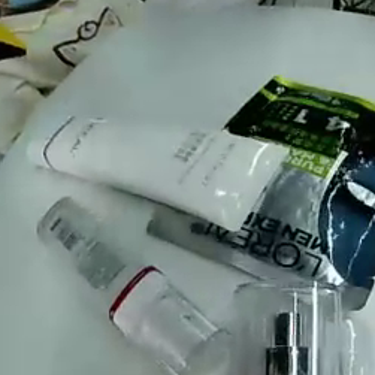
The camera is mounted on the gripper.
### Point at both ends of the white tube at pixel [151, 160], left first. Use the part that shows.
[29, 141] and [272, 195]

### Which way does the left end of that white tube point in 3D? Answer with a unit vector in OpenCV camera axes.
[-0.87, -0.28, 0.41]

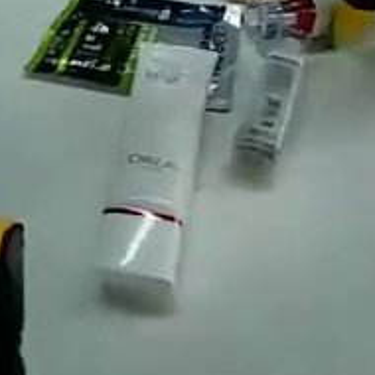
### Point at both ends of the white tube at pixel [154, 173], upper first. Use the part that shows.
[182, 46] and [131, 300]

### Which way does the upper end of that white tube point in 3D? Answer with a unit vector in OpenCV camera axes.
[0.11, -0.81, 0.58]

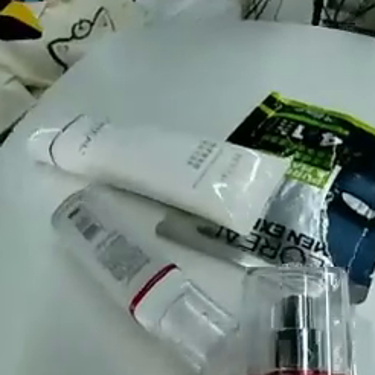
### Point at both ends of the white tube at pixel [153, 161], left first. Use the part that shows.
[30, 137] and [276, 199]

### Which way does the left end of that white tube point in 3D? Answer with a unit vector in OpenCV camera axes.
[-0.90, -0.30, 0.33]

